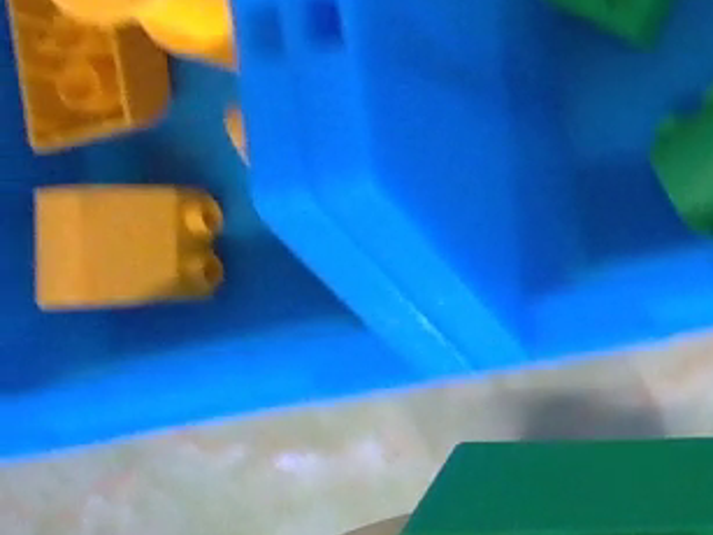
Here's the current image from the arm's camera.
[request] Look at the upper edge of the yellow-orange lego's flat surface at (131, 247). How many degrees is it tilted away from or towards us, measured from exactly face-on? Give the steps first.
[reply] Normal (right, down, forward): [0.30, -0.02, -0.95]
Result: 2° away
